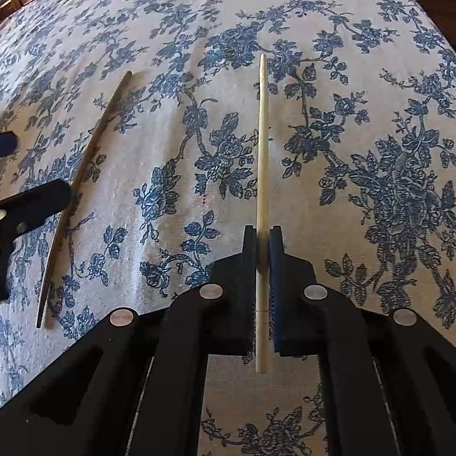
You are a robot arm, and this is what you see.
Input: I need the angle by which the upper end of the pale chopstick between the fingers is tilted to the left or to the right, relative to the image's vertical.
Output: 0°.
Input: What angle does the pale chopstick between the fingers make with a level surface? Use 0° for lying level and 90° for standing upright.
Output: 2°.
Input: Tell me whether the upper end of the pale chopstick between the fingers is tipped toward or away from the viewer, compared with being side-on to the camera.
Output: Away.
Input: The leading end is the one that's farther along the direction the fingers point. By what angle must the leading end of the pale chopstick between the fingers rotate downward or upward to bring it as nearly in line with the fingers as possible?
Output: Turn it 42° down.
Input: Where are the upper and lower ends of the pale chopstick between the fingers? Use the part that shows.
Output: (263,54) and (262,373)
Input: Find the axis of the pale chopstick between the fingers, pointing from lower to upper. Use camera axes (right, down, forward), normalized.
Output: (0.06, -0.93, 0.36)
